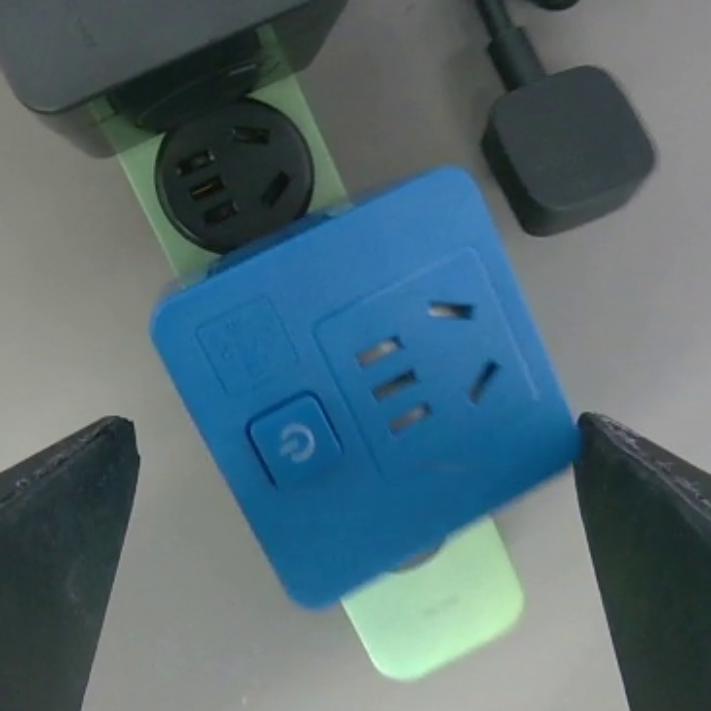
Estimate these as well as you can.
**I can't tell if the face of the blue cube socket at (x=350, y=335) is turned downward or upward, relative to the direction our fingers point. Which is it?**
up

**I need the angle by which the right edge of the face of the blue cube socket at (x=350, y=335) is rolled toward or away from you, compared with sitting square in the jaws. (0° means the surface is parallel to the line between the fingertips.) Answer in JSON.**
{"direction": "away", "degrees": 9}

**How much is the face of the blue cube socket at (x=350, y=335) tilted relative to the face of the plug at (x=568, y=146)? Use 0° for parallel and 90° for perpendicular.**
16°

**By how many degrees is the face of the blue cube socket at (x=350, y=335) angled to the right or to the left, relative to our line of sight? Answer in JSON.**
{"direction": "right", "degrees": 8}

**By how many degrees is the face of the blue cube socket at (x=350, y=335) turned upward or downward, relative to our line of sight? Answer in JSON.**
{"direction": "down", "degrees": 7}

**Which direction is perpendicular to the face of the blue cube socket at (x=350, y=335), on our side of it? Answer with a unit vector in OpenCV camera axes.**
[0.15, 0.14, -0.98]

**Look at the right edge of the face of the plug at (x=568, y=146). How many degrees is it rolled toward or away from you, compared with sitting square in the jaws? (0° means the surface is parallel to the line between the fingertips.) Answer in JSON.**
{"direction": "away", "degrees": 1}

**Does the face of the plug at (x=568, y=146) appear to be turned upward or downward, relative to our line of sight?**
up

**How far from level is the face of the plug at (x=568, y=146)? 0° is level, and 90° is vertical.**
16°

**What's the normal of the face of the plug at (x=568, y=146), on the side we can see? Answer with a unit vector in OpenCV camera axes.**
[0.01, -0.11, -0.99]

